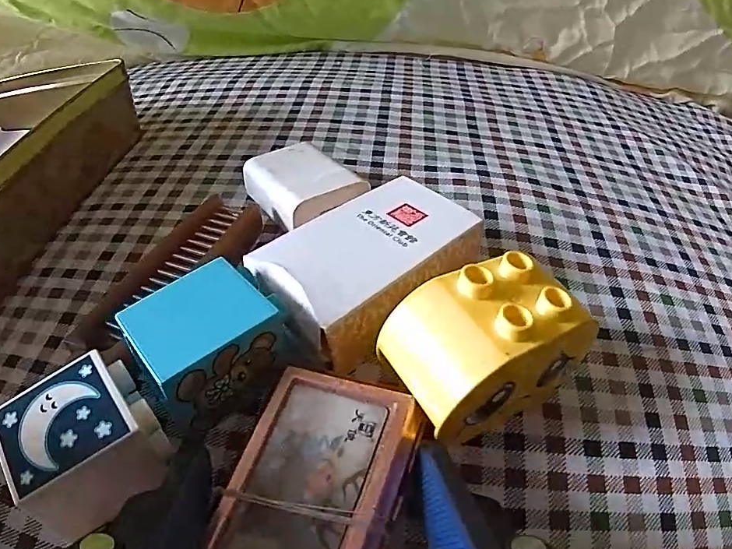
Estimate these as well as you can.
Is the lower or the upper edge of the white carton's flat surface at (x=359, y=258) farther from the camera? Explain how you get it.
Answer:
Normal (right, down, forward): x=0.06, y=-0.72, z=-0.69
Result: Upper.
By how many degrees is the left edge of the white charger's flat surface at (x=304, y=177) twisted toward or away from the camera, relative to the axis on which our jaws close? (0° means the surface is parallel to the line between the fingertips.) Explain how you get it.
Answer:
Normal (right, down, forward): x=0.02, y=-0.74, z=-0.67
Line between the fingertips: x=0.99, y=0.01, z=0.12
Result: 4 deg away.
